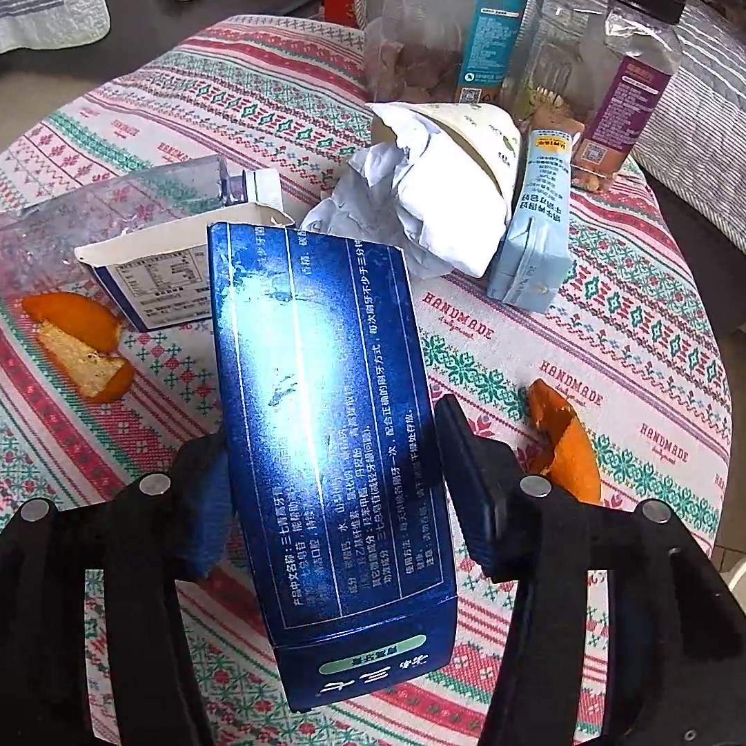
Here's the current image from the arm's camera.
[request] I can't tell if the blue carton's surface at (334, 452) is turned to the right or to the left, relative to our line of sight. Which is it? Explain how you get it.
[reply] Normal (right, down, forward): x=0.46, y=-0.14, z=-0.88
Result: To the right.
